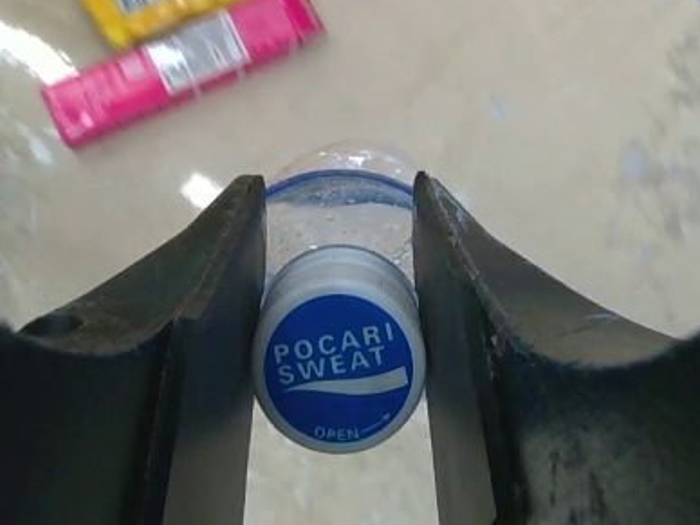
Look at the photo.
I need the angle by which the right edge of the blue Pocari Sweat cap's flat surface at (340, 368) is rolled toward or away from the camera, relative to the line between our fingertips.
0°
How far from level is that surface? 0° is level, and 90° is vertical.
19°
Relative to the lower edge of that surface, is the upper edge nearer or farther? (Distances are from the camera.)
Nearer
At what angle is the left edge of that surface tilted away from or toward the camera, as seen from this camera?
0°
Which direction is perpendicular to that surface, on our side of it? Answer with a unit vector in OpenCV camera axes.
[0.01, 0.27, -0.96]
